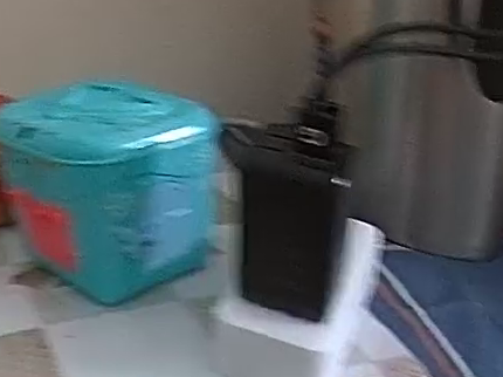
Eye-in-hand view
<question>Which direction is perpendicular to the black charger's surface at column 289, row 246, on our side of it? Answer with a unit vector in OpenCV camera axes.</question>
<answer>[-0.24, 0.43, -0.87]</answer>
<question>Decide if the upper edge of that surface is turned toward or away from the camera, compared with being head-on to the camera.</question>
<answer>Toward.</answer>
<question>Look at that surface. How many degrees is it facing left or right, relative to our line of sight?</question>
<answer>Left by 15 degrees.</answer>
